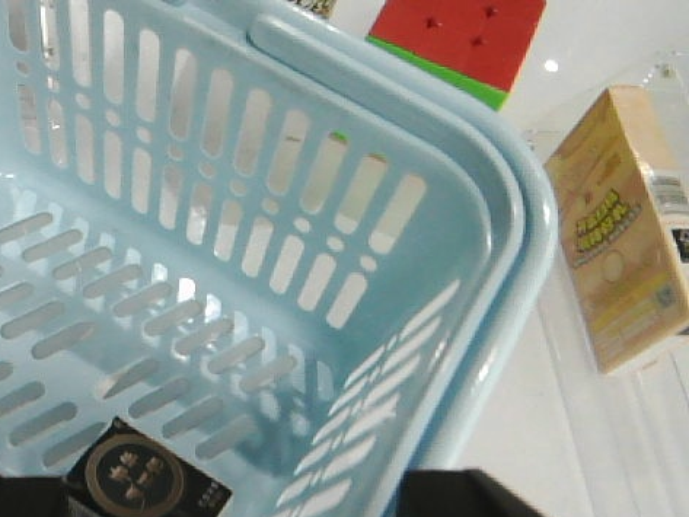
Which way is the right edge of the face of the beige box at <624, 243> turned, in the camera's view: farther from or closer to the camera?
closer
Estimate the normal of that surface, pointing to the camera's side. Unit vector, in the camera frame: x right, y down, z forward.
(-0.96, -0.01, -0.29)
